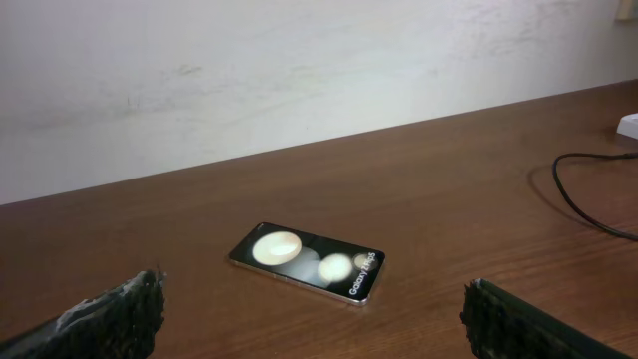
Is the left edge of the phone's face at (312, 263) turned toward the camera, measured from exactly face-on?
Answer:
no
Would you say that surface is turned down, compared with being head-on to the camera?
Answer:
no
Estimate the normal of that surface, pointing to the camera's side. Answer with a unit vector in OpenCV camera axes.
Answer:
x=-0.12, y=-0.85, z=-0.52
